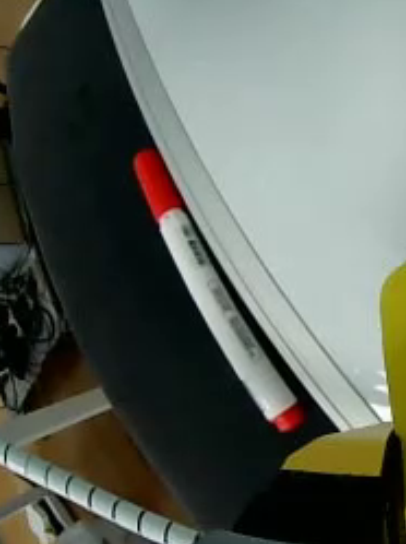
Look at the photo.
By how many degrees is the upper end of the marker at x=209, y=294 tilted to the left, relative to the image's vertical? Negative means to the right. 28
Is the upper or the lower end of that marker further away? The upper end
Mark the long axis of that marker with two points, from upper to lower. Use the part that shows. x=143, y=150 and x=294, y=428
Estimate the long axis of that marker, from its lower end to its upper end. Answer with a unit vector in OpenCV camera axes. [-0.46, -0.83, 0.31]
